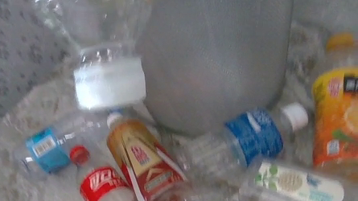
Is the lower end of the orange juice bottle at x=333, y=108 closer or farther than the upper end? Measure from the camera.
Closer

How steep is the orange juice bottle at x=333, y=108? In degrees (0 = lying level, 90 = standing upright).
0°

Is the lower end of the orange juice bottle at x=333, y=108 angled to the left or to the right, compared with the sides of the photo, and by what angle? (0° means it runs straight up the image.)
1° left

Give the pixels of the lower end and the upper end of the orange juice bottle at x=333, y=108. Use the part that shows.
x=332, y=179 and x=335, y=34

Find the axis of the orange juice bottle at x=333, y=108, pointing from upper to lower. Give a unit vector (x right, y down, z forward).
[-0.22, 0.75, -0.63]

